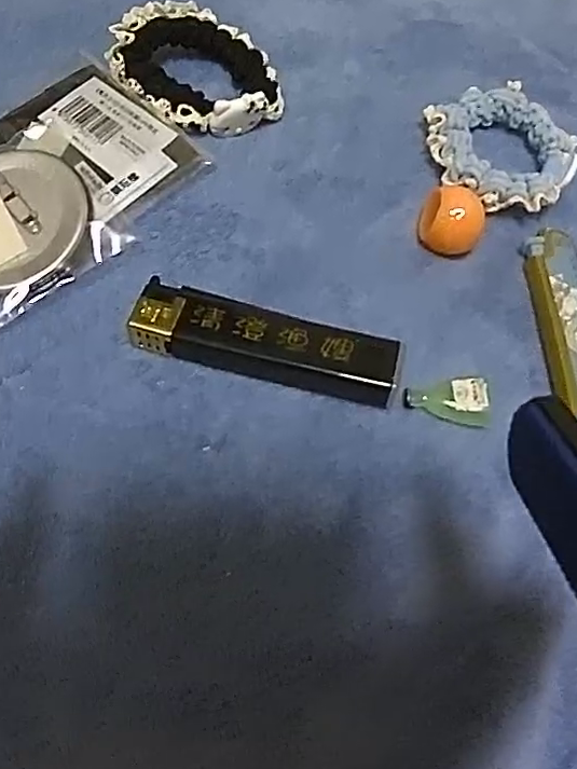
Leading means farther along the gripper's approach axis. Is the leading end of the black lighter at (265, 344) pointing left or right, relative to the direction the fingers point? left
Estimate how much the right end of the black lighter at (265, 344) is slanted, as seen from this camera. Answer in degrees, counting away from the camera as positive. -8
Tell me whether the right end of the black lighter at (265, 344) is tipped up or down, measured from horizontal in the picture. down
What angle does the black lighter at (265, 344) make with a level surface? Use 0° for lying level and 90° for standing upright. 5°
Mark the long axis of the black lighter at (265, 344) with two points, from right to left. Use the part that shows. (399, 377) and (131, 308)
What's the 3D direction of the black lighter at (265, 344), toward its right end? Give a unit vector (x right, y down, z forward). [0.96, 0.25, -0.08]
